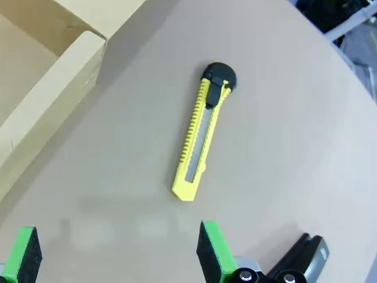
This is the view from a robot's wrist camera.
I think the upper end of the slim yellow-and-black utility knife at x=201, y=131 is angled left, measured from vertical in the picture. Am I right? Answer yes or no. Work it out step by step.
Ends: upper x=220, y=62; lower x=179, y=200
Result: no

